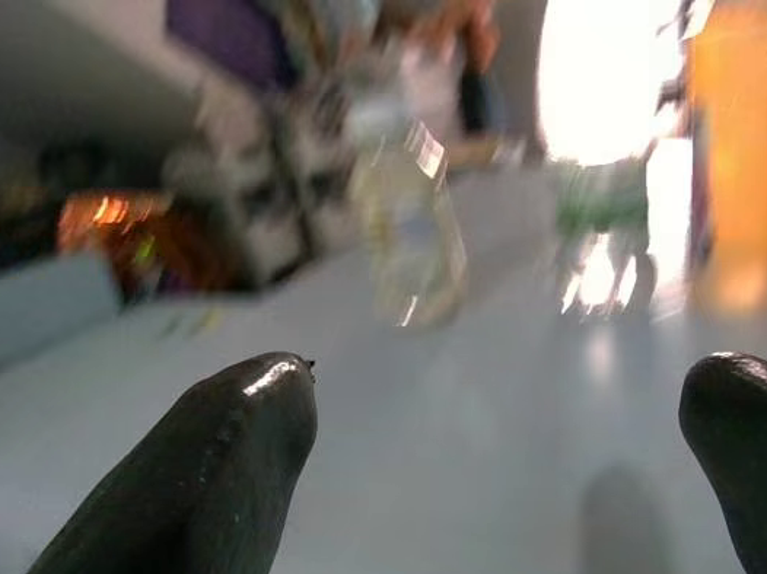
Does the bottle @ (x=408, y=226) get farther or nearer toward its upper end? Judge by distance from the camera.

nearer

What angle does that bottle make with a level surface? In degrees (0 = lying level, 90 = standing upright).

86°

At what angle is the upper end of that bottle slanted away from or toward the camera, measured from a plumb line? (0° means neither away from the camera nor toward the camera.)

3° away from the camera

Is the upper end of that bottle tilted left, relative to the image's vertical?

yes

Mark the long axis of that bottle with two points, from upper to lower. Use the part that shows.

(x=389, y=120) and (x=426, y=325)

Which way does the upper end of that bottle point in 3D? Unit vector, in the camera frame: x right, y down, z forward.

(-0.19, -0.95, -0.27)

